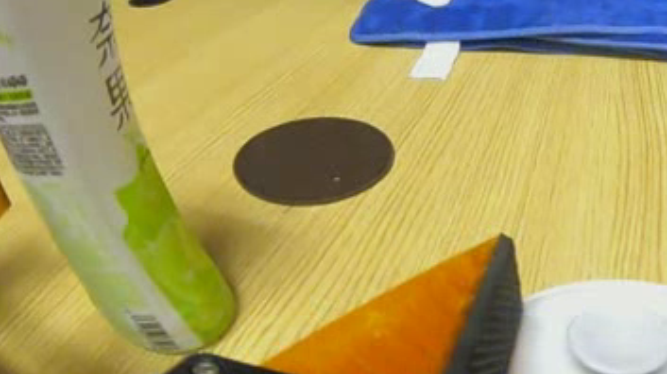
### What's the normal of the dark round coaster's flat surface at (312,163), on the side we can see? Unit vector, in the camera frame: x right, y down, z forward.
[-0.09, -0.81, -0.58]

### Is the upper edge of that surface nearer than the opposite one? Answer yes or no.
No

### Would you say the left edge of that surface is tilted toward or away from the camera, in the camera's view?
Away

